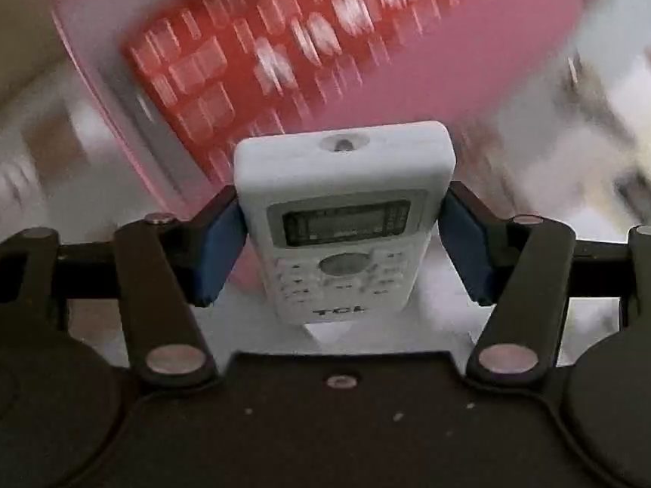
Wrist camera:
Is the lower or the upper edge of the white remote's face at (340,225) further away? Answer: Lower
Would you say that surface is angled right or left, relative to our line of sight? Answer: Right
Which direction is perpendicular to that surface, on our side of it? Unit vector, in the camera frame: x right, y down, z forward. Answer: x=0.08, y=0.84, z=-0.53
